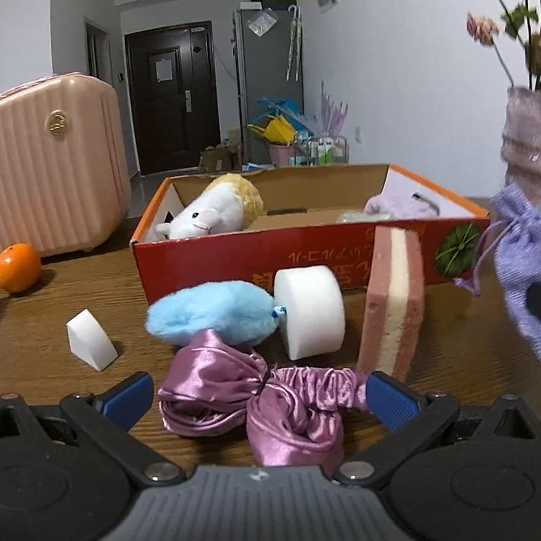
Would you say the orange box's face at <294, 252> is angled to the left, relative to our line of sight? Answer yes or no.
No
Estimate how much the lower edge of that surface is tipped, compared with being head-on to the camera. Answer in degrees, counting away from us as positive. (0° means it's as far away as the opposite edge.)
28
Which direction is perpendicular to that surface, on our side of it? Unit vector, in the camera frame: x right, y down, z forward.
[0.16, 0.51, -0.85]
